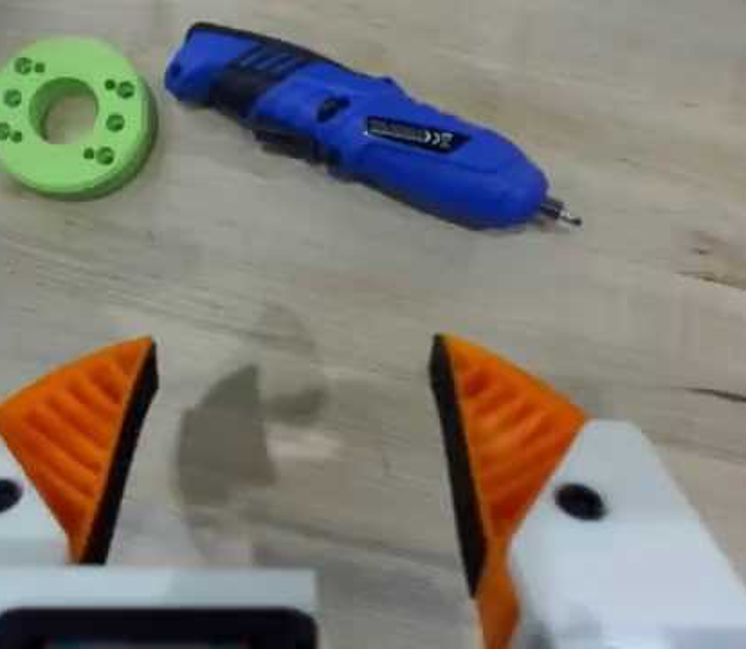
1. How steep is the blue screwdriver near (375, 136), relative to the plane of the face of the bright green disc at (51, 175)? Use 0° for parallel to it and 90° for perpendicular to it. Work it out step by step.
Ends: left (174, 49); right (580, 225)
Axis, right to left (right, down, forward): [-0.90, -0.43, -0.02]
Other normal: [0.14, -0.11, -0.98]
Result: 3°
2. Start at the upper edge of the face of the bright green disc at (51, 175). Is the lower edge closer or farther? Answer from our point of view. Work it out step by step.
Normal (right, down, forward): [0.14, -0.11, -0.98]
Result: closer
